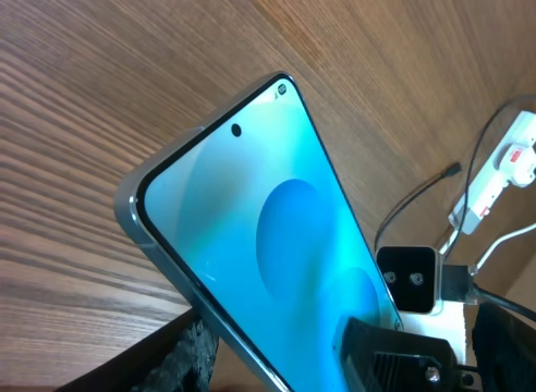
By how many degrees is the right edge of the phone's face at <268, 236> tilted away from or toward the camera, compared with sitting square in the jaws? 60 degrees away.
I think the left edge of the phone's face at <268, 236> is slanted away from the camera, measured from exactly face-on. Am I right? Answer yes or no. No.
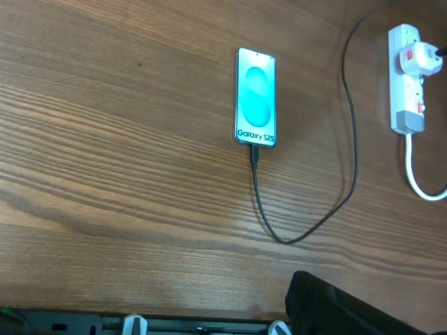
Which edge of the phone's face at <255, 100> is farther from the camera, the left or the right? Right.
